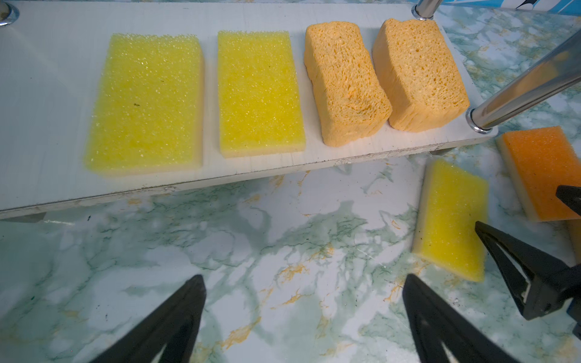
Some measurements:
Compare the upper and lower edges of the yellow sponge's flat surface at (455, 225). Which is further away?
Upper.
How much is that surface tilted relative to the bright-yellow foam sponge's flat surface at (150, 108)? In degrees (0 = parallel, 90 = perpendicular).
3 deg.
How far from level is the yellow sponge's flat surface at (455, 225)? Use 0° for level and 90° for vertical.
1 deg.
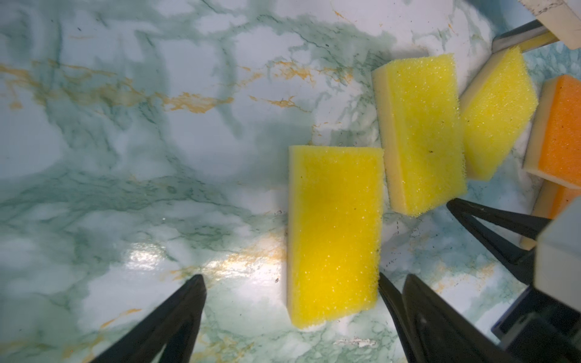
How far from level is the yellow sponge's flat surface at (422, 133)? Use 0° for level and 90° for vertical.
0 deg.
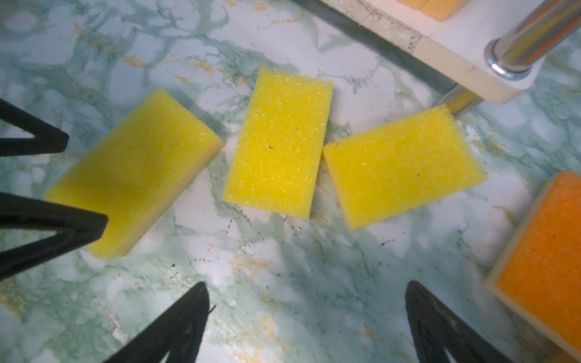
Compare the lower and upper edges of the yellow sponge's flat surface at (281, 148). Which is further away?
Upper.
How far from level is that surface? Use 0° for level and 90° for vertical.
0 deg.
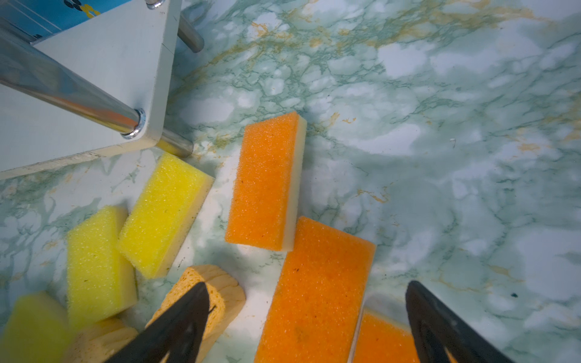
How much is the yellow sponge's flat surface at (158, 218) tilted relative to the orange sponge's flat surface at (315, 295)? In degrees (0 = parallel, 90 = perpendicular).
1 deg.
